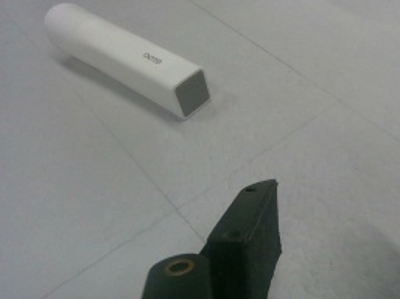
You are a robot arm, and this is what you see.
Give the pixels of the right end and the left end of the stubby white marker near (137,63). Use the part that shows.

(208,101) and (46,14)

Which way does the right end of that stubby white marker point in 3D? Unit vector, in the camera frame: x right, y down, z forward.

(0.71, 0.43, -0.55)

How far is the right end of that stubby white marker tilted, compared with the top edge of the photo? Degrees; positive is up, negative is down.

-28

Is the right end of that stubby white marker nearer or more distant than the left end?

nearer

